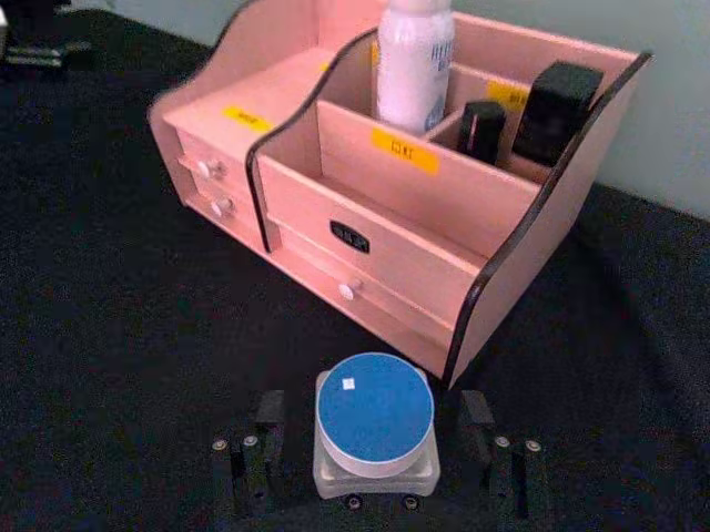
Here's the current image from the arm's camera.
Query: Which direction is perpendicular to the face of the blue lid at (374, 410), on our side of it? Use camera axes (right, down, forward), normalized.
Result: (-0.04, -0.66, -0.75)
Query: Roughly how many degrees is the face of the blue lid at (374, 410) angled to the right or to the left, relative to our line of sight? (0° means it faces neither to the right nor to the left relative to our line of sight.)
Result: 0°.
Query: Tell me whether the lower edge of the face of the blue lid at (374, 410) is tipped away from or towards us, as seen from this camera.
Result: Towards us.
